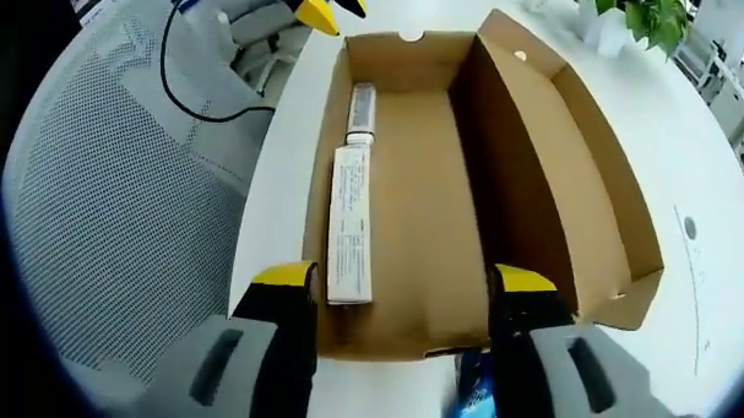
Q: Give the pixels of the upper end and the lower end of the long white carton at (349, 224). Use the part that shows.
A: (352, 144) and (349, 305)
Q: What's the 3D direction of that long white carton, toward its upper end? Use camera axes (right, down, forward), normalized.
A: x=-0.01, y=-0.91, z=0.41
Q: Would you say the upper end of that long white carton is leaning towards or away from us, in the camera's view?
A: Away
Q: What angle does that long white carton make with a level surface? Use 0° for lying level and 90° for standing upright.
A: 0 deg
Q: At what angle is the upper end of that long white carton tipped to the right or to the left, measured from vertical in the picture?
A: 1 deg right
